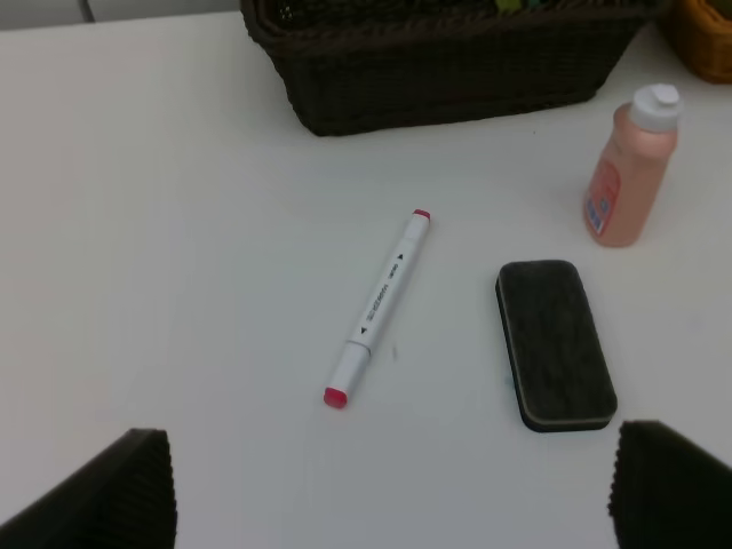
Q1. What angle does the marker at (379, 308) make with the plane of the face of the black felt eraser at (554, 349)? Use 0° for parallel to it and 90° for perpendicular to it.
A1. 0°

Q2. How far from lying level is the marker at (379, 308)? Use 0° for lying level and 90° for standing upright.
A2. 0°

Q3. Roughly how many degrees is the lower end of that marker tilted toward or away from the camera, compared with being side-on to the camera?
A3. toward by 32°

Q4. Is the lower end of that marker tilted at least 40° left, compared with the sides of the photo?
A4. no

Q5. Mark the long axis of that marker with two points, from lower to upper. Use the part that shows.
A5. (331, 406) and (426, 211)

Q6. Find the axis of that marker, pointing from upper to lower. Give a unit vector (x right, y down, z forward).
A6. [-0.39, 0.74, -0.55]

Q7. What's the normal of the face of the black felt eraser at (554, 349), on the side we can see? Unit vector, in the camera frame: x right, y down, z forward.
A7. [-0.01, -0.60, -0.80]

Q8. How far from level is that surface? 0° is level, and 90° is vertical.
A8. 0°

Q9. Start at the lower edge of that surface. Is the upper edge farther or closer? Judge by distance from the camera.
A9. farther

